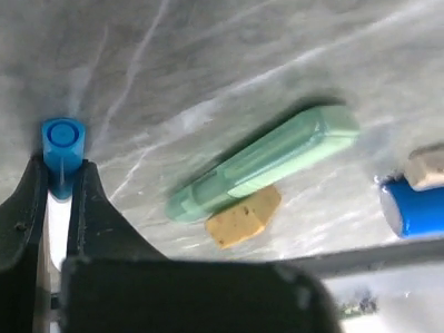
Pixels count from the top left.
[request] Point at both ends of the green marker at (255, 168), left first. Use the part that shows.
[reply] (168, 218) and (351, 112)
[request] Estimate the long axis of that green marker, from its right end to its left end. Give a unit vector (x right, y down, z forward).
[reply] [-0.65, 0.43, 0.63]
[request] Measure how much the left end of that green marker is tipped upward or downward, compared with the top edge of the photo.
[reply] 30° down
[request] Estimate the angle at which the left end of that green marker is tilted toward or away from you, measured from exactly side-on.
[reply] 38° away
